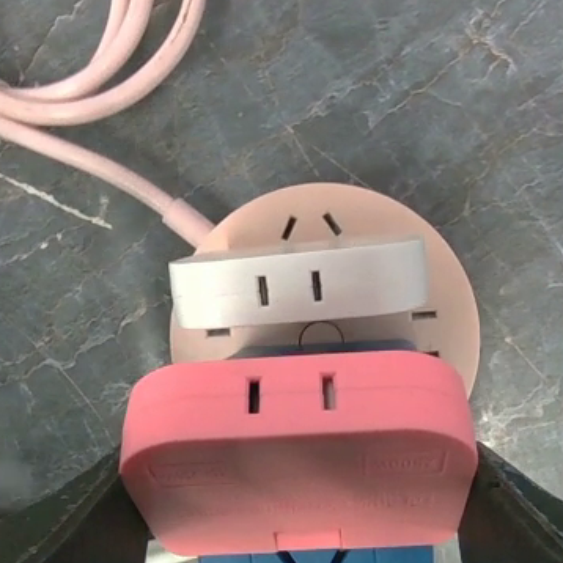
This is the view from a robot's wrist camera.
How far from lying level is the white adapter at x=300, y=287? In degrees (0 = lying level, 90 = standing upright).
10°
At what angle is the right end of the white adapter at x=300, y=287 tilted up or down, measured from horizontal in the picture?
5° up
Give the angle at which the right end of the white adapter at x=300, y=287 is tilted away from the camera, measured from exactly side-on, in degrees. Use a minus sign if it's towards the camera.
1
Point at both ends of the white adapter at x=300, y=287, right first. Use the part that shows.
x=427, y=275 and x=172, y=299
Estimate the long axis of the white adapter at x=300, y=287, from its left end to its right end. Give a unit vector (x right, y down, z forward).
[1.00, -0.10, -0.01]
